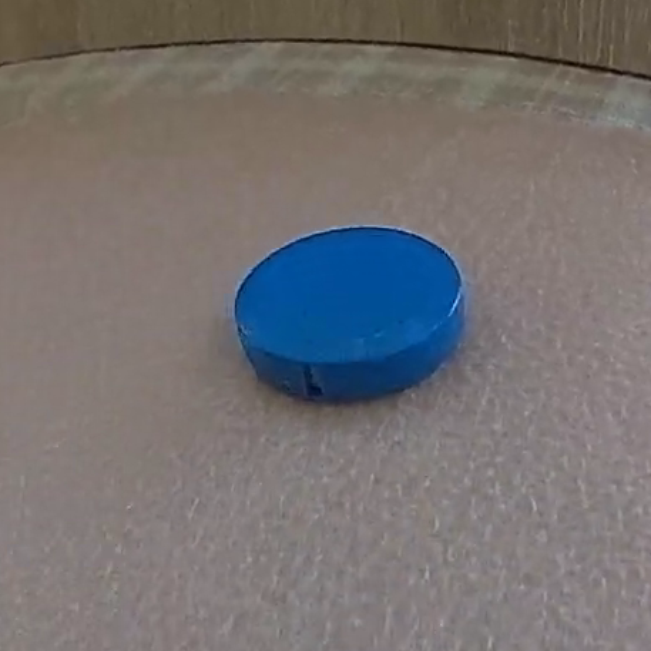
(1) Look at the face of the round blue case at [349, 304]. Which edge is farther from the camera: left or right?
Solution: Left
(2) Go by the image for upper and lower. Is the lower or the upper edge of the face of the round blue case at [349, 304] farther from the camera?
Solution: Upper
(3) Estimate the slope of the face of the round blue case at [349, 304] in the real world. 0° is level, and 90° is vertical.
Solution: 2 degrees
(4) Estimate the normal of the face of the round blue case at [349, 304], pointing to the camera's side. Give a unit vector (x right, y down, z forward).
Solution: x=-0.15, y=-0.75, z=-0.65
